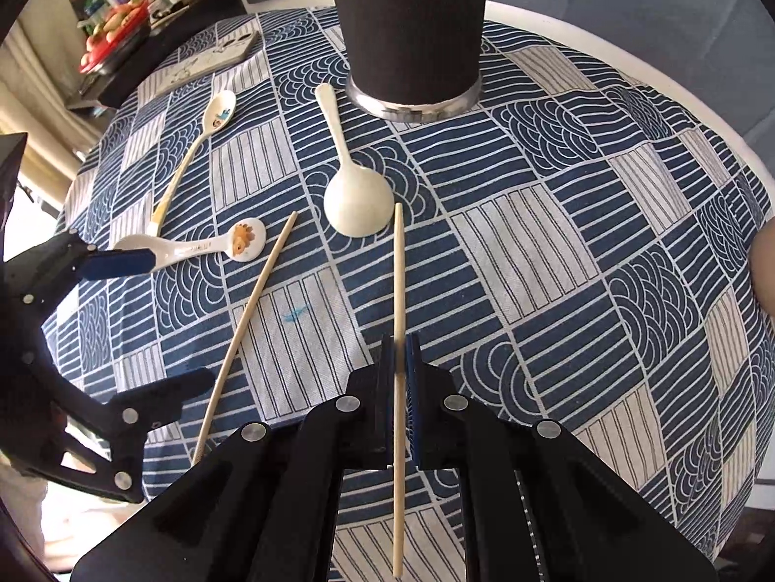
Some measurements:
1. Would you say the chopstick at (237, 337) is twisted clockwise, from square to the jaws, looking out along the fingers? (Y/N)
Y
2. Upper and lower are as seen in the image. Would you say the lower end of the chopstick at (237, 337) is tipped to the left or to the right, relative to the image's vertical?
to the left
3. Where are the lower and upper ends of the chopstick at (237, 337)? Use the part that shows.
(194, 466) and (297, 211)
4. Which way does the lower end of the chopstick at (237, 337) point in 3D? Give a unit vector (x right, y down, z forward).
[-0.38, 0.91, -0.18]
